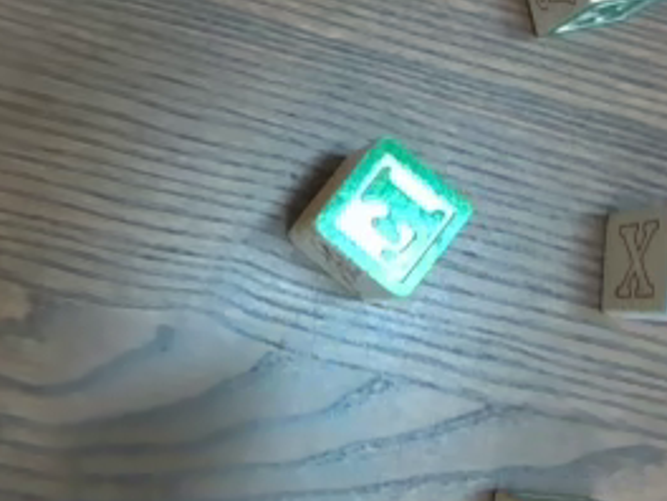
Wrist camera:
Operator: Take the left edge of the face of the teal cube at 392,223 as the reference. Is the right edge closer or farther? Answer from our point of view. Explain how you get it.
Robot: Normal (right, down, forward): [0.21, -0.12, -0.97]
Result: farther
